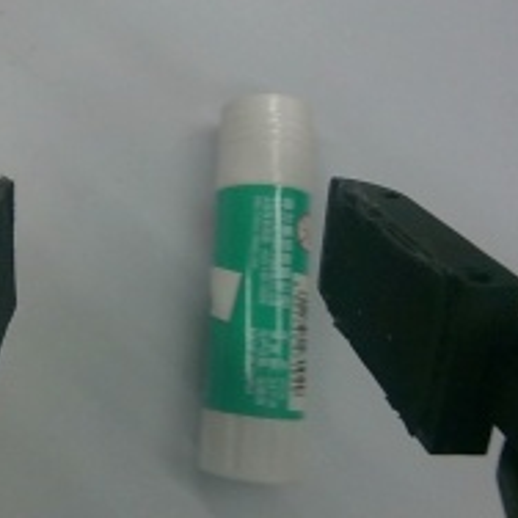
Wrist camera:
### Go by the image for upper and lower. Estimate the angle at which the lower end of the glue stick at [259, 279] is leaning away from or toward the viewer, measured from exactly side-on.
toward by 8°

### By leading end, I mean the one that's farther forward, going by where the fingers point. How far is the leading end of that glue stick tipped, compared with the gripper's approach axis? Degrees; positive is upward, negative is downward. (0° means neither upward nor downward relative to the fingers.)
57

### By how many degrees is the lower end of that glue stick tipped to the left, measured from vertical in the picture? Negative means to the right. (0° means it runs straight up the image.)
2

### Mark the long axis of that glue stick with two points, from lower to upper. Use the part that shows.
[253, 480] and [264, 94]

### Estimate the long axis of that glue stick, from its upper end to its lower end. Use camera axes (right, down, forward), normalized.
[-0.04, 0.99, -0.16]

